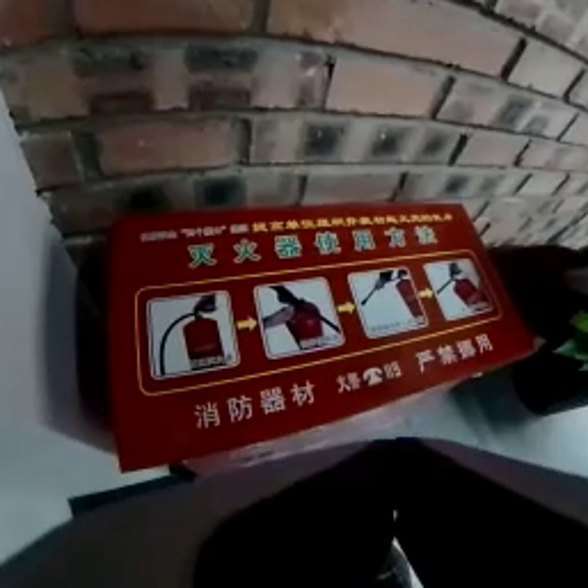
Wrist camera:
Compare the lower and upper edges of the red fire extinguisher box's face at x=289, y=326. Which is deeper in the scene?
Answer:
the upper edge
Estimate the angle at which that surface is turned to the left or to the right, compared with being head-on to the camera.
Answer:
to the right by 7°
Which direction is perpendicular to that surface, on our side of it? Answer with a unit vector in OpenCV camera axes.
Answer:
x=0.13, y=-0.44, z=-0.89
